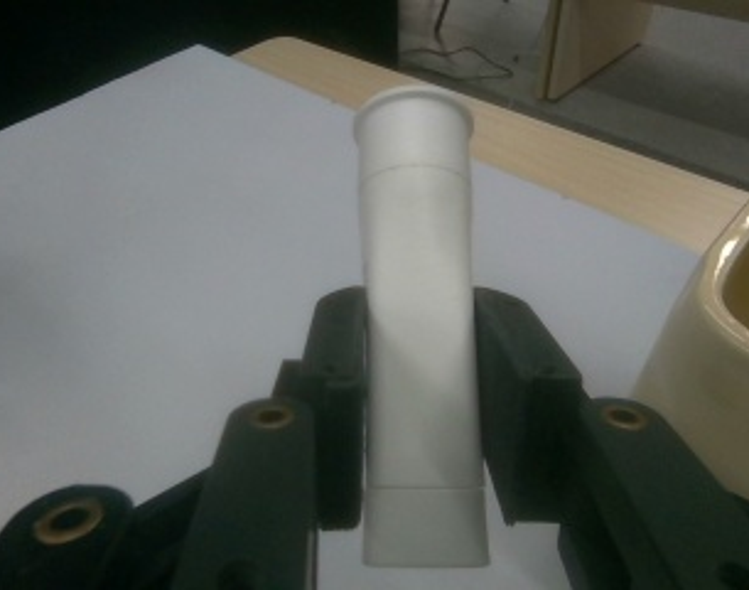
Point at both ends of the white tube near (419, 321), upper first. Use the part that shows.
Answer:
(412, 85) and (426, 567)
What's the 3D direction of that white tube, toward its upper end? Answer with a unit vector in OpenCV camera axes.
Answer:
x=0.00, y=-0.94, z=0.34
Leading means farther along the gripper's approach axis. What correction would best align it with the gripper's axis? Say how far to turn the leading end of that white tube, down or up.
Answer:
Turn it down by 52 deg.
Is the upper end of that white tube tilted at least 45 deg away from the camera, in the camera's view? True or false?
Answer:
False.
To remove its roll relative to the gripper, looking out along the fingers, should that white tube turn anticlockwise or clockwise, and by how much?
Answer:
0 deg.
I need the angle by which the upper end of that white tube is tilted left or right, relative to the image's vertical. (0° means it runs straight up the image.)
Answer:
Left by 2 deg.
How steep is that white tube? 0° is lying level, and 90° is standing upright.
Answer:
23 deg.
